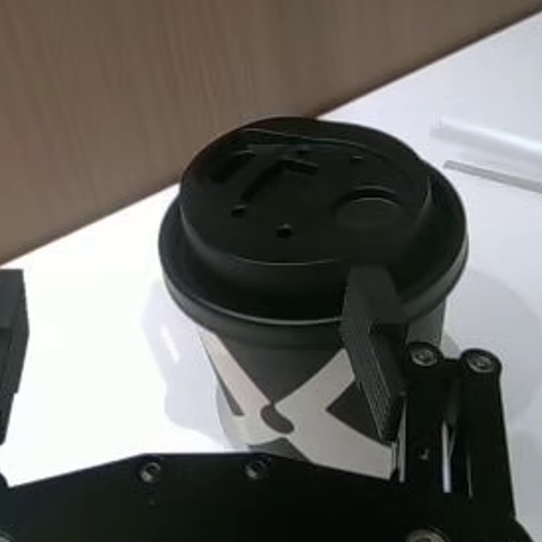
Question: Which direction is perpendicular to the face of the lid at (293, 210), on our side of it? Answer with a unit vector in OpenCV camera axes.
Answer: (-0.12, -0.71, -0.69)

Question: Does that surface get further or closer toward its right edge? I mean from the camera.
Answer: Closer

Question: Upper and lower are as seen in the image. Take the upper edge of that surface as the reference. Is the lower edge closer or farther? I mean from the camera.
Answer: Closer

